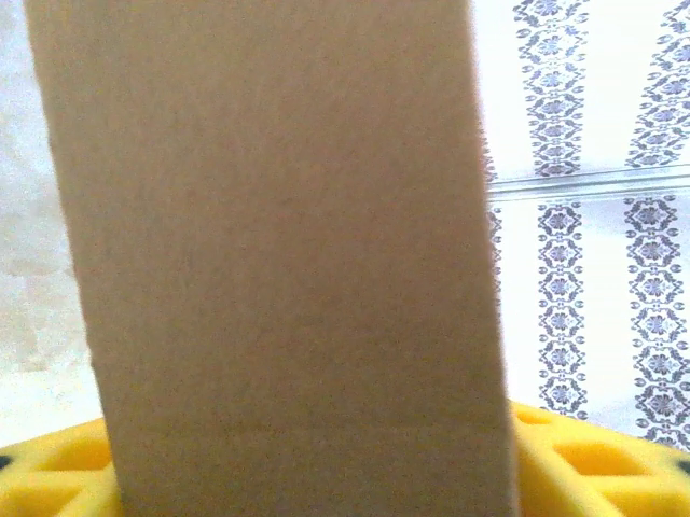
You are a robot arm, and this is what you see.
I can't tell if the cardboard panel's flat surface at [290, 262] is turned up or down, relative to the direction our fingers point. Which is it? up
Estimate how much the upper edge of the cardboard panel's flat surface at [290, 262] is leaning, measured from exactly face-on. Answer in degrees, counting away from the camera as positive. -8
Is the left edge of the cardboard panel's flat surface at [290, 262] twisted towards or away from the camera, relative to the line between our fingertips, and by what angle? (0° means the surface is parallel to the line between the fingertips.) 3° away from the camera
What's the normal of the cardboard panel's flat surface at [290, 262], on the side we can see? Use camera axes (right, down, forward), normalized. [-0.04, 0.13, -0.99]
